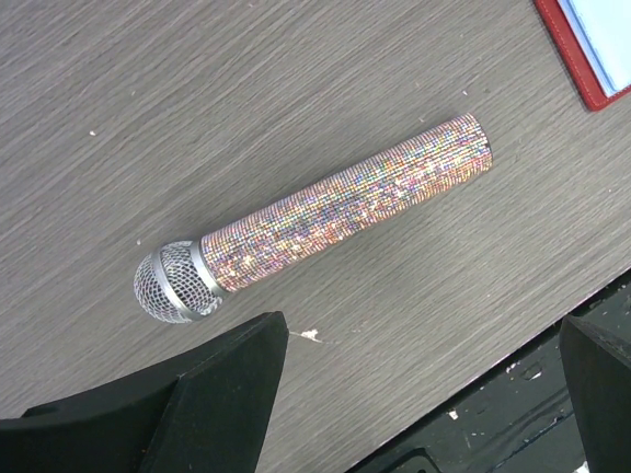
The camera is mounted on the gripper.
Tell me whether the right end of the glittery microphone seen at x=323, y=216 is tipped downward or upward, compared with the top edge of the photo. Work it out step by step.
Ends: right x=487, y=137; left x=140, y=304
Result: up
